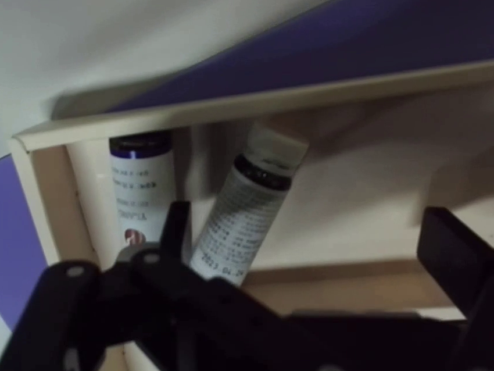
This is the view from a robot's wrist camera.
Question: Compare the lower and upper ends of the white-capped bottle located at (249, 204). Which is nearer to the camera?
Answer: the upper end

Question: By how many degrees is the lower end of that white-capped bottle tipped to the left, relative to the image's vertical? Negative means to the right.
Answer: 24

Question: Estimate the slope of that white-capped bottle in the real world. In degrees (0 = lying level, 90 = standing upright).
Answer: 8°

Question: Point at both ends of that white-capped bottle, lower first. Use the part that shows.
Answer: (214, 282) and (283, 127)

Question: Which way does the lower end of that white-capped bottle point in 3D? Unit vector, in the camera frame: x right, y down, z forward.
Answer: (-0.39, 0.89, 0.25)

